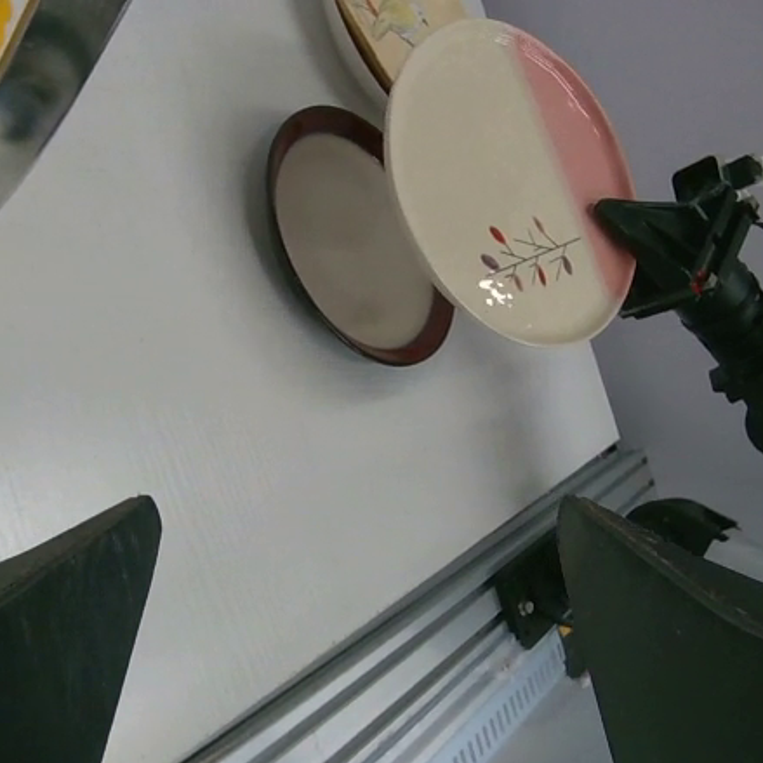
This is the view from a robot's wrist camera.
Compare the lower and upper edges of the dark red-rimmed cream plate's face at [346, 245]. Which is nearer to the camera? the lower edge
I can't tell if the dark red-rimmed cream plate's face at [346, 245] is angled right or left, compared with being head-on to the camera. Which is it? right
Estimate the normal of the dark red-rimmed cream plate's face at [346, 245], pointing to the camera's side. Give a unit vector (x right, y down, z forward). (0.73, -0.24, -0.64)
